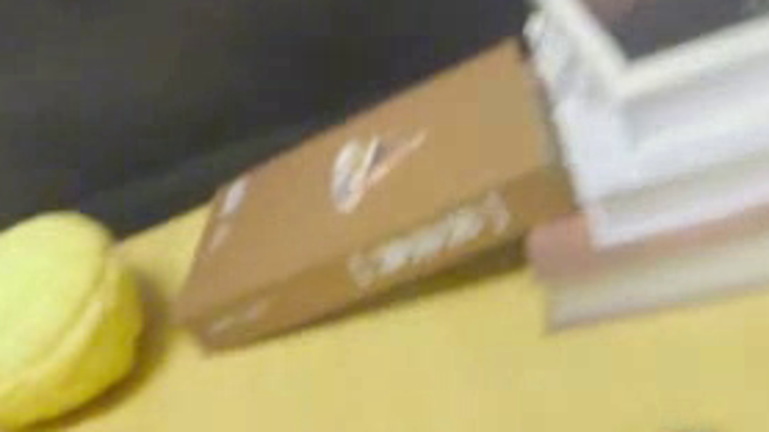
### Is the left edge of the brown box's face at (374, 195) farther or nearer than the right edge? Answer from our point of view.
Farther.

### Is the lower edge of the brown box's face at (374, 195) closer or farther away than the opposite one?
Closer.

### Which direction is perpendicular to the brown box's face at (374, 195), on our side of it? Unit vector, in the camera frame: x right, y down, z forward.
x=-0.51, y=-0.72, z=-0.47

